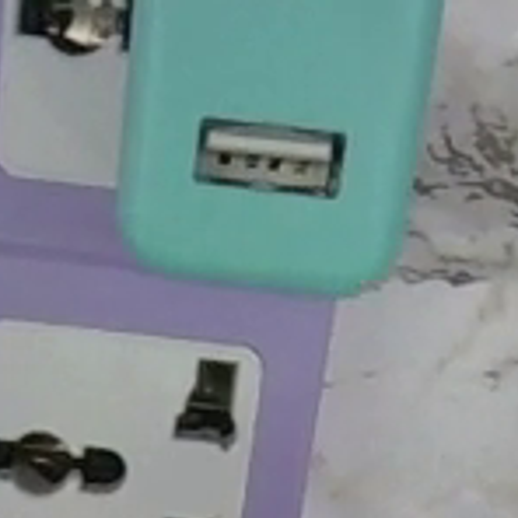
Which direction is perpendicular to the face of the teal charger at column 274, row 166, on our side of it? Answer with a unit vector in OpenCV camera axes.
(0.05, 0.16, -0.99)
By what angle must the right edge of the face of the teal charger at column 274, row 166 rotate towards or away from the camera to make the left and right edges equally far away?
turn it towards the camera by 3 deg
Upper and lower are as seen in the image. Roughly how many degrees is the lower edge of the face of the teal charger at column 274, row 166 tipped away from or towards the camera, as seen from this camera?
away by 6 deg
